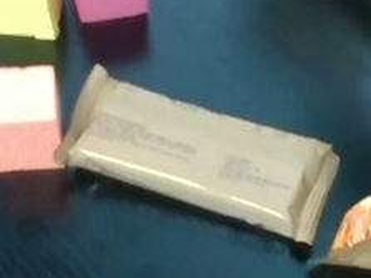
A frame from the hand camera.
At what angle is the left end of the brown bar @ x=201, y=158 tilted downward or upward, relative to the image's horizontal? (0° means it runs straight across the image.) up by 18 deg
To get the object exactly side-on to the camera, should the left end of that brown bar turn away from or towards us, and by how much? turn it towards us by 12 deg
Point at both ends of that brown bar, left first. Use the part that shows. x=68, y=115 and x=328, y=200
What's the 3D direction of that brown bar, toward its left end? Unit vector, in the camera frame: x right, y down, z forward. (-0.93, -0.29, 0.23)
